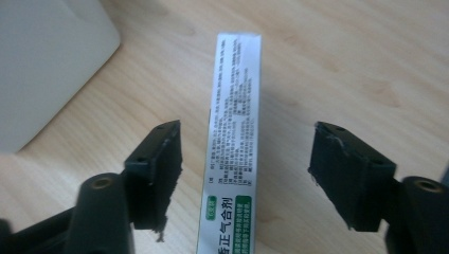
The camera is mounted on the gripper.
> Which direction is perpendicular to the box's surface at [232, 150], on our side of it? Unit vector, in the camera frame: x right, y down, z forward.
(-0.02, -0.27, -0.96)
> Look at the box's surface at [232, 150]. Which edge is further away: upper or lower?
The upper edge.
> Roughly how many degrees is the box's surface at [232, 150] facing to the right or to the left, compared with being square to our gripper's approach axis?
To the left by 2°.
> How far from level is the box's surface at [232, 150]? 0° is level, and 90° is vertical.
1°.
